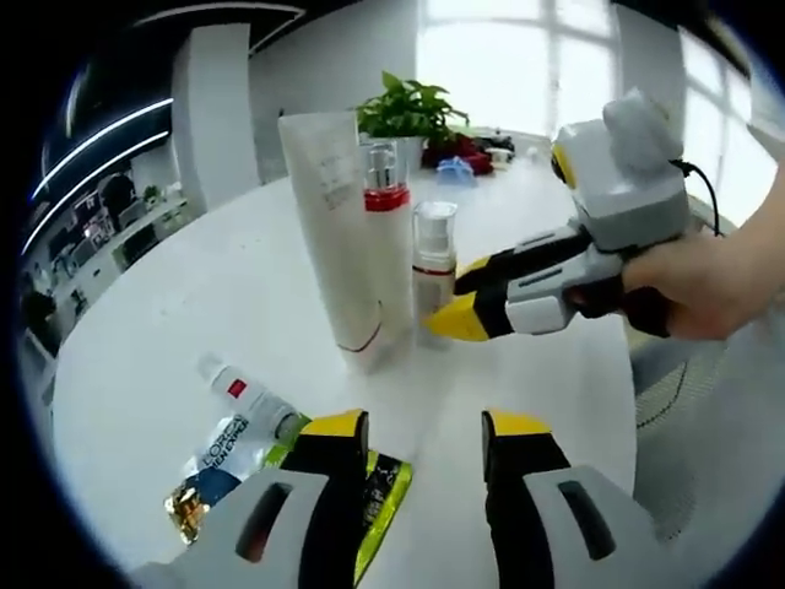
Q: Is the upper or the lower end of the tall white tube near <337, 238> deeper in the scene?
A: The lower end.
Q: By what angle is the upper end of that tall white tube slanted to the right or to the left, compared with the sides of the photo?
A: To the left by 10 degrees.
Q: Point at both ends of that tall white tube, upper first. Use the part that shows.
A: <321, 108> and <366, 369>
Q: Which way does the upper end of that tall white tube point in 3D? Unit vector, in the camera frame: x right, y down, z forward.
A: (-0.08, -0.81, -0.59)
